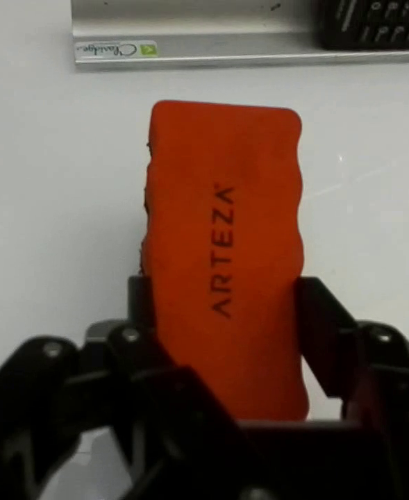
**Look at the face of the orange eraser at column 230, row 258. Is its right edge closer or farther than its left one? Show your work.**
Normal (right, down, forward): [0.19, -0.22, -0.96]
Result: farther

